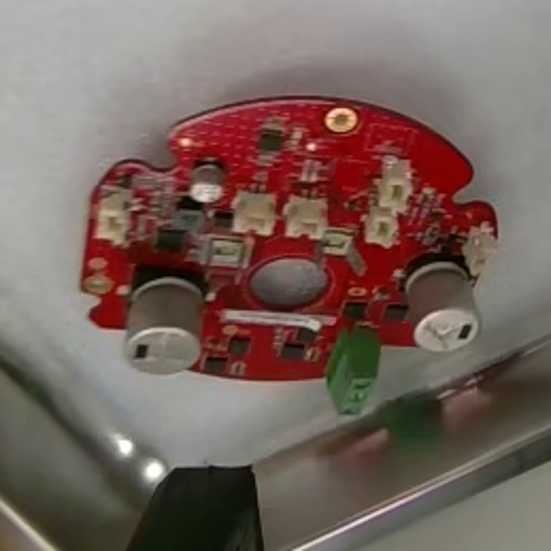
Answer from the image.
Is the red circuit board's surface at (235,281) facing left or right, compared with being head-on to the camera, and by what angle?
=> 1° right
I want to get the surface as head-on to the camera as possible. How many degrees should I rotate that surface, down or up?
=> turn it 48° up
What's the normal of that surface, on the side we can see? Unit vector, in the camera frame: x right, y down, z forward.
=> (0.05, 0.74, -0.68)
